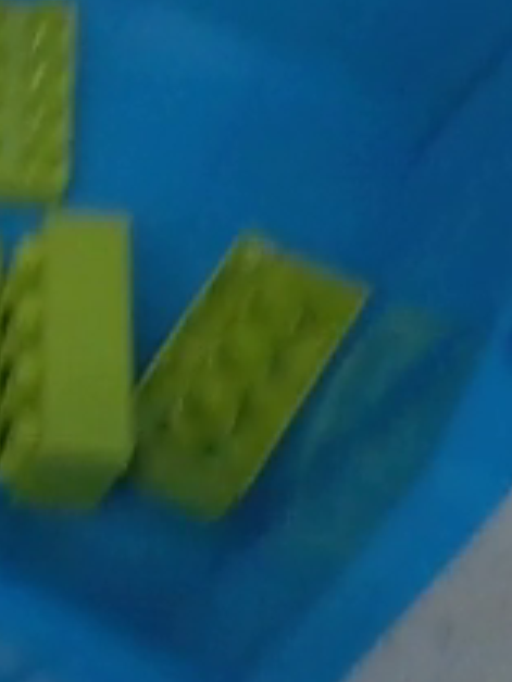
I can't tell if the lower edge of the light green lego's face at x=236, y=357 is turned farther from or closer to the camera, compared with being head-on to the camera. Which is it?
Closer to the camera.
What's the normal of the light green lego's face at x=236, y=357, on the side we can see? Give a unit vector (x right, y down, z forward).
(0.27, -0.49, -0.83)
